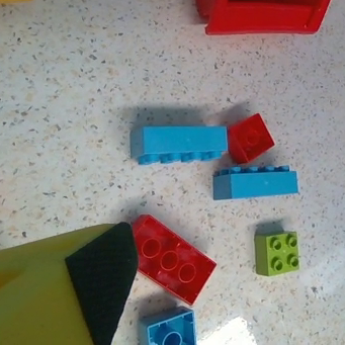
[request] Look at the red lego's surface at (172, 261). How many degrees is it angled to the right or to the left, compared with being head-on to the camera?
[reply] right by 18 degrees
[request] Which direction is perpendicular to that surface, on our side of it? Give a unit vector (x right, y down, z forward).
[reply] [0.30, -0.05, -0.95]
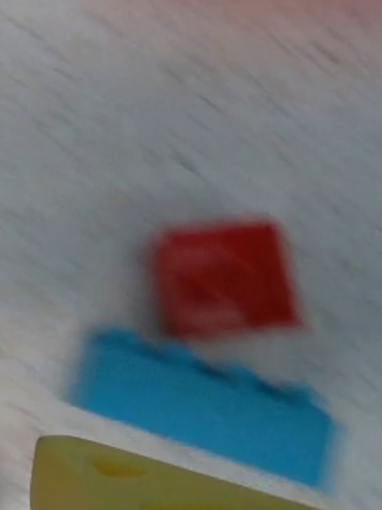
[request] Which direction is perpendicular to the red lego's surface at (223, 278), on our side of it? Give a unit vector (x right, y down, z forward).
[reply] [0.15, -0.12, -0.98]
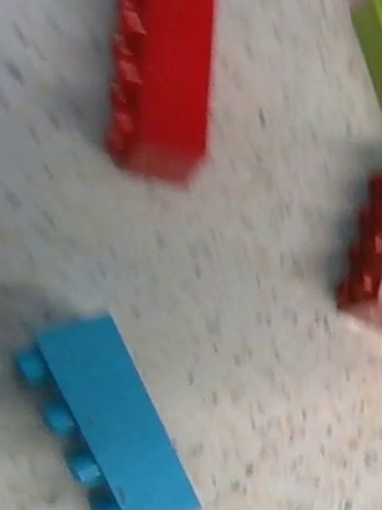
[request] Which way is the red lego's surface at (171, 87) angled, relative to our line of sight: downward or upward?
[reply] up
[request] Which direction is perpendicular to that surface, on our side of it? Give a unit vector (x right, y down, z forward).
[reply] [0.21, -0.20, -0.96]
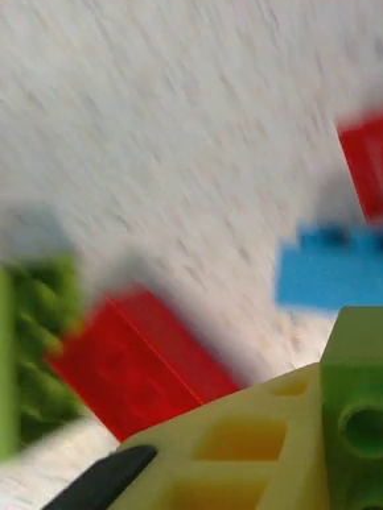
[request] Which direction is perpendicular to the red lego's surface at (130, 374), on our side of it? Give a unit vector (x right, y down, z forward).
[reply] [-0.54, 0.13, -0.83]
